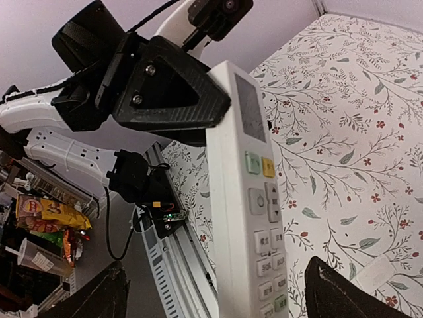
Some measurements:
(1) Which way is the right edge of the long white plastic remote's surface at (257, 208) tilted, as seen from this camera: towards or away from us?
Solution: away from us
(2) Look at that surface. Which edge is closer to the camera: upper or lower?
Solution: the lower edge
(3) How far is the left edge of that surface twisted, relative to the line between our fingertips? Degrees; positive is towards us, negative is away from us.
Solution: 40
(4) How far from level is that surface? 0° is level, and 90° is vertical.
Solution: 74 deg
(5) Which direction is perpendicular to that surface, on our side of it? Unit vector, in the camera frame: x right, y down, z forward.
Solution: [0.62, -0.28, -0.73]
